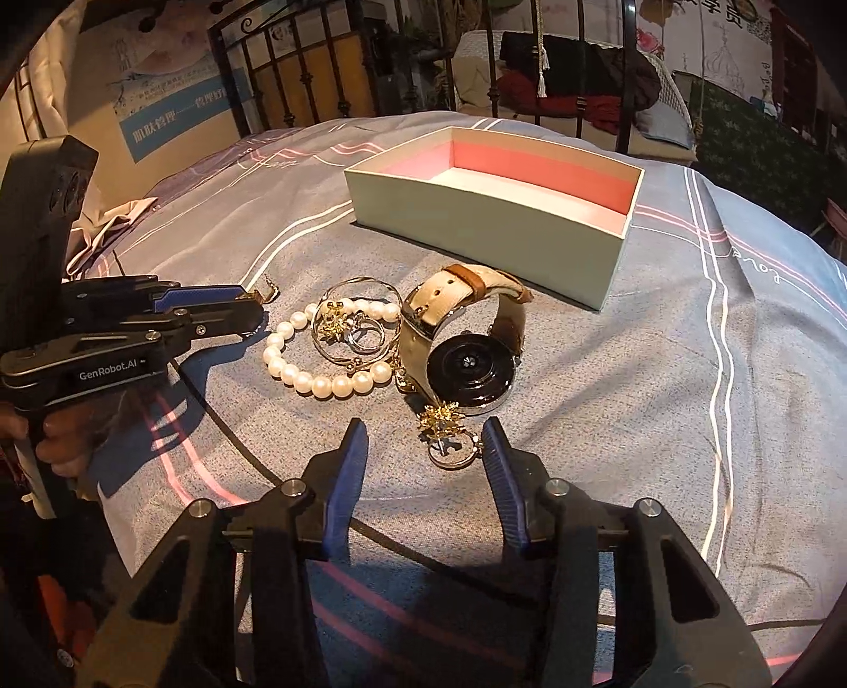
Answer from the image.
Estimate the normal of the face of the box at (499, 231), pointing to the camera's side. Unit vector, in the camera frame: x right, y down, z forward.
x=-0.61, y=0.63, z=-0.48
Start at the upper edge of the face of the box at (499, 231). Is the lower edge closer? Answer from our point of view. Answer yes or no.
No
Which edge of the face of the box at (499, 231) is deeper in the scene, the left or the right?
The left edge
